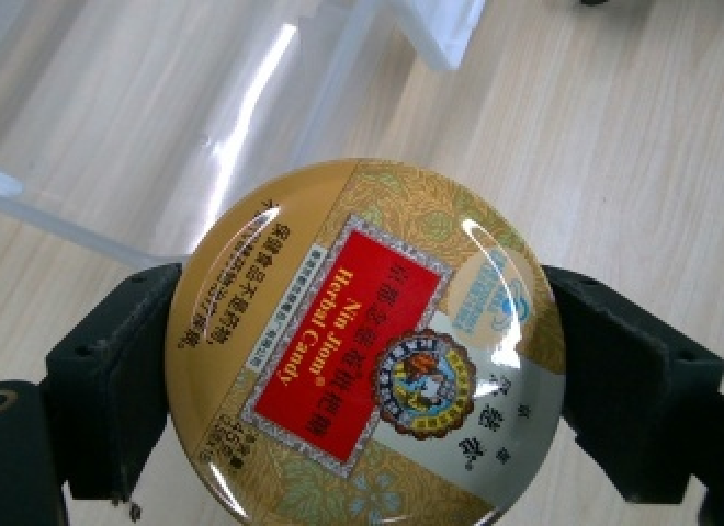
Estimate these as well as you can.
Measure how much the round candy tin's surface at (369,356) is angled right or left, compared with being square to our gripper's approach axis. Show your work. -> Normal (right, down, forward): [0.10, -0.14, -0.99]
Fingers: [-0.10, -0.30, 0.95]
Result: 0°.
